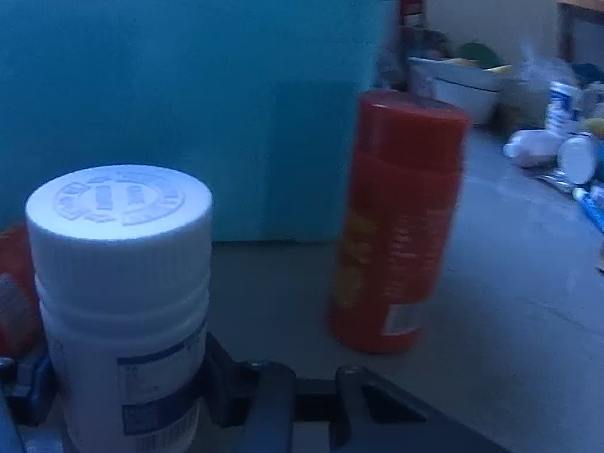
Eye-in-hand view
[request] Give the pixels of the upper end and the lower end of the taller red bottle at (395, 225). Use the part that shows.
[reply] (415, 96) and (360, 352)
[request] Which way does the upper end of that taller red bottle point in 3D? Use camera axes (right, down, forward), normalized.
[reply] x=0.12, y=-0.89, z=-0.44
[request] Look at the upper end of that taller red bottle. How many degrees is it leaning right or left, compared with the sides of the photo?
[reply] 12 degrees right.
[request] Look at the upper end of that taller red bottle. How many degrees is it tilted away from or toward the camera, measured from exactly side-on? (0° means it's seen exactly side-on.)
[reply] 26 degrees toward.
